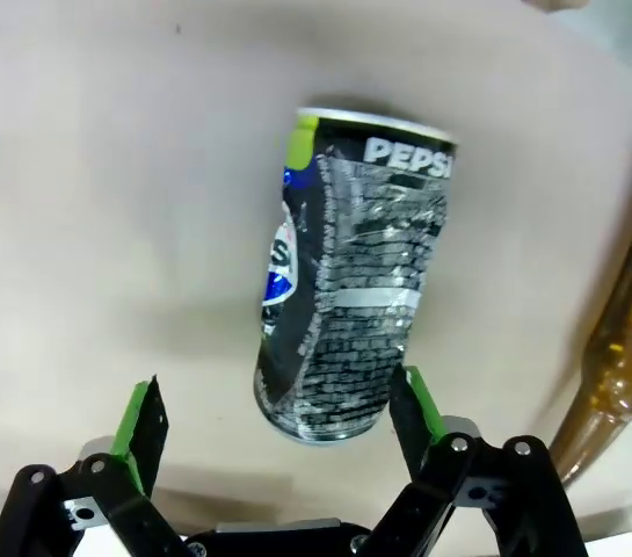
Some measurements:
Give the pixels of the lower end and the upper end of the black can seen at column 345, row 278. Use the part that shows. column 297, row 439 and column 384, row 114
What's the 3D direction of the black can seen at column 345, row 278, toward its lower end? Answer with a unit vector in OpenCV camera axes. (-0.22, 0.90, 0.38)
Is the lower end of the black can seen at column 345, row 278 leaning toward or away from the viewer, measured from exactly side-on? away from the viewer
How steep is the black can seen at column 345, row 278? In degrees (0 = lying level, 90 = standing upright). 0°
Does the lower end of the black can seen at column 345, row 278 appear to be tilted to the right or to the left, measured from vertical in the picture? to the left
